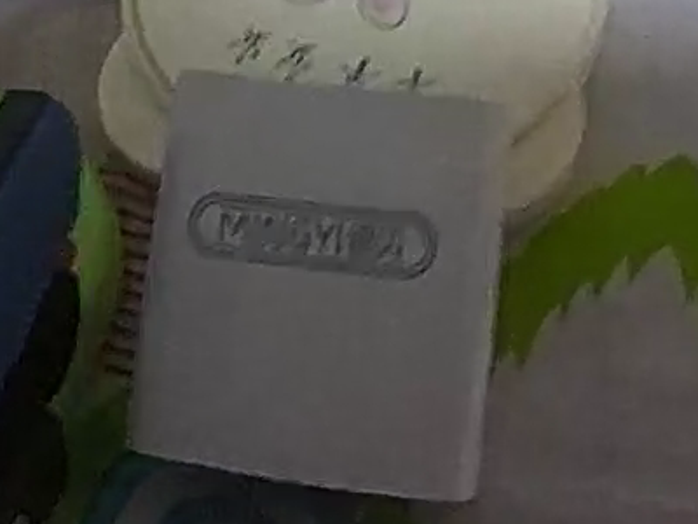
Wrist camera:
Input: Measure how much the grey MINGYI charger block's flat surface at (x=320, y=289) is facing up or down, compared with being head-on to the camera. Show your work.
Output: Normal (right, down, forward): [-0.14, -0.09, -0.99]
Result: 4° up
